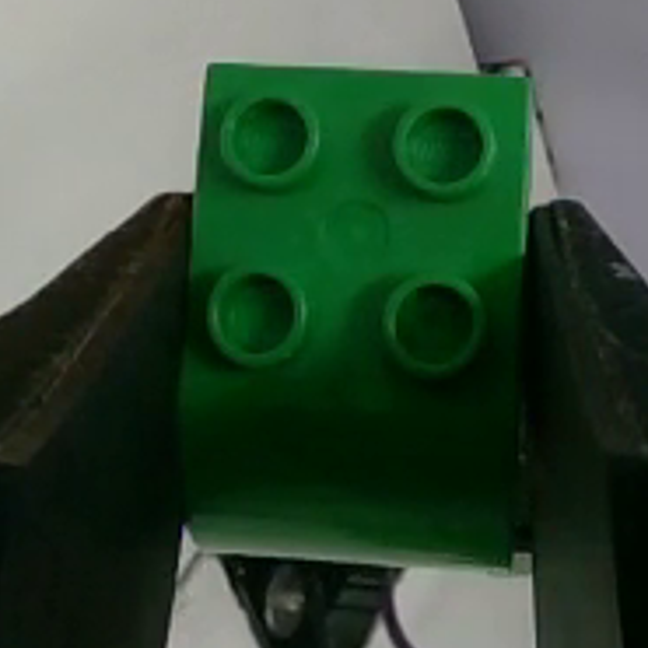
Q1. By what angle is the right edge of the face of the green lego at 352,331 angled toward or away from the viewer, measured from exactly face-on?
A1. Toward the viewer by 5°

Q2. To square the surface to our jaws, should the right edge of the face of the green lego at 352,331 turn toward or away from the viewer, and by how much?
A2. Turn it away from the viewer by 3°

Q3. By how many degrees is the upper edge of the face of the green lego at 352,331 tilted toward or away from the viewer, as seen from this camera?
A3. Away from the viewer by 4°

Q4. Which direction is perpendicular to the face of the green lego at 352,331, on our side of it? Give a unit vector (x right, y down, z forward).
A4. [-0.11, -0.08, -0.99]

